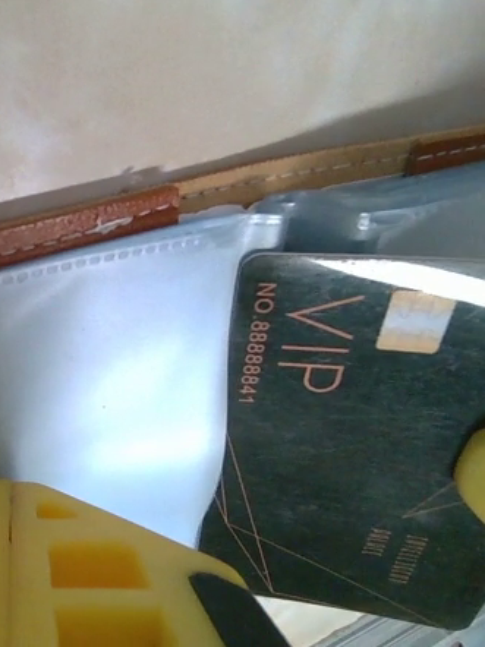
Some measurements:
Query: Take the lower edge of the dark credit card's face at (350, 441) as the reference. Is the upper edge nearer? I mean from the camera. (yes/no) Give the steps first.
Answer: Normal (right, down, forward): [0.20, 0.52, -0.83]
Result: yes
